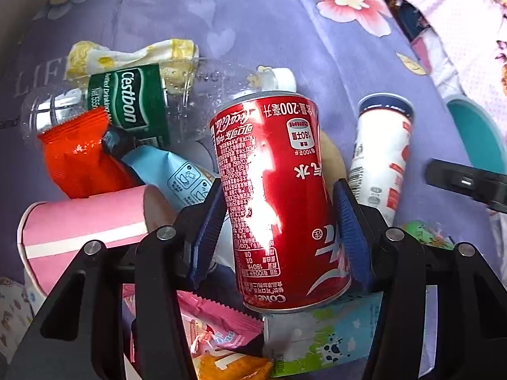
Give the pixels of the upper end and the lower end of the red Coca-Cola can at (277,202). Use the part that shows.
(260,91) and (296,310)
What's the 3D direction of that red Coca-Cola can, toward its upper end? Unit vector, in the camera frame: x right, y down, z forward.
[-0.14, -0.99, 0.07]
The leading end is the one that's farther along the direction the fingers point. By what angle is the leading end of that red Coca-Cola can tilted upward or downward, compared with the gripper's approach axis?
Up by 56 degrees.
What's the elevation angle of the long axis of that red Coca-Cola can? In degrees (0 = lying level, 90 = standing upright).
9 degrees.
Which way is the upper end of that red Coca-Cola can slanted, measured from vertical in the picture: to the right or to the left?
Left.
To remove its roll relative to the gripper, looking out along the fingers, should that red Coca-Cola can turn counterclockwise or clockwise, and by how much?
Turn it CW by 11 degrees.
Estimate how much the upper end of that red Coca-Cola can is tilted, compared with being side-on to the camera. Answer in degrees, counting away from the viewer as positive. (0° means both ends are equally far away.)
1
